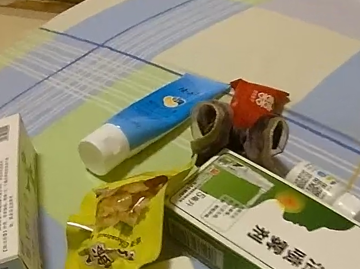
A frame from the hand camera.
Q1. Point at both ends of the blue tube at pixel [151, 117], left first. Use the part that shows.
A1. [84, 165] and [220, 71]

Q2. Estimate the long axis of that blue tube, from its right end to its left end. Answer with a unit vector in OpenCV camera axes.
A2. x=-0.50, y=0.42, z=-0.76

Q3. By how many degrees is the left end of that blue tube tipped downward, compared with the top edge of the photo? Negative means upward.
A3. 35

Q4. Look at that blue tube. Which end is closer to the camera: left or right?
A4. Left.

